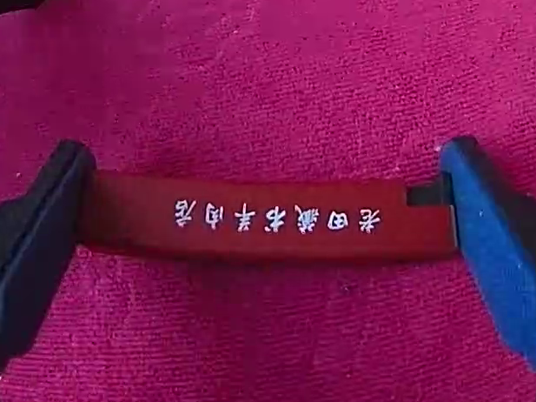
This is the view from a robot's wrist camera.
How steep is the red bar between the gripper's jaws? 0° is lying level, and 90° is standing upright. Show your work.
Ends: right <457, 222>; left <80, 208>
Axis, left to right (right, down, forward): [1.00, 0.04, -0.03]
Up: [-0.13, -0.29, -0.95]
Result: 7°
